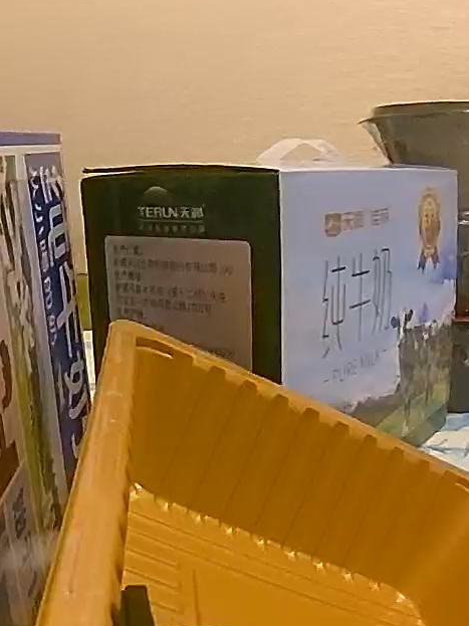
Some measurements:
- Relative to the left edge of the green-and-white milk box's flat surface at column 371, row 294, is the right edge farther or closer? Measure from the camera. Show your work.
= Normal (right, down, forward): (0.82, 0.09, -0.56)
Result: farther
